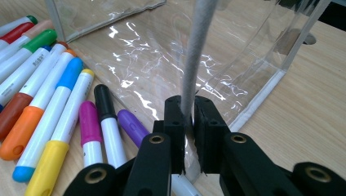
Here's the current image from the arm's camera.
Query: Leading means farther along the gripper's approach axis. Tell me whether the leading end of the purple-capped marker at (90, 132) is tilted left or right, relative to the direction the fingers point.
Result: left
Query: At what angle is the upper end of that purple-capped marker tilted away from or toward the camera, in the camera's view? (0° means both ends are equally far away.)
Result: away by 30 degrees
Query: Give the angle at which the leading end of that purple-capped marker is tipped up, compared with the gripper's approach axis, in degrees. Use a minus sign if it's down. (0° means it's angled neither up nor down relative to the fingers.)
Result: 38
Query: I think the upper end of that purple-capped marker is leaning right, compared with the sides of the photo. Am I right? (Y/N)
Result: N
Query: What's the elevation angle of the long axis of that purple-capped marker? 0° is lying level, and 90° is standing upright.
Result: 0 degrees
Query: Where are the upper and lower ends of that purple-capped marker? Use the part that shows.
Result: (85, 101) and (94, 164)
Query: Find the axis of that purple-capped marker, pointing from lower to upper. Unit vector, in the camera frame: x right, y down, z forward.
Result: x=-0.37, y=-0.77, z=0.52
